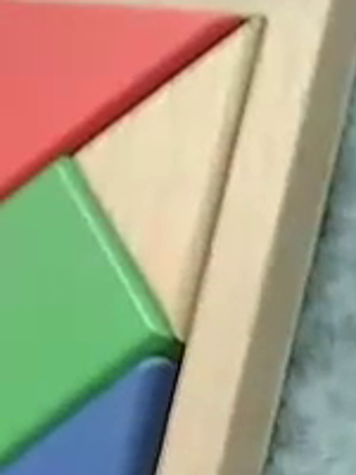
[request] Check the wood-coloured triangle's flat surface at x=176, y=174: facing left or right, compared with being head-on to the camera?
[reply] left
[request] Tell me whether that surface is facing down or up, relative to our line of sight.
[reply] up
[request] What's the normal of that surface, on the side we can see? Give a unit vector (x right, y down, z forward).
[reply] x=-0.59, y=-0.35, z=-0.73
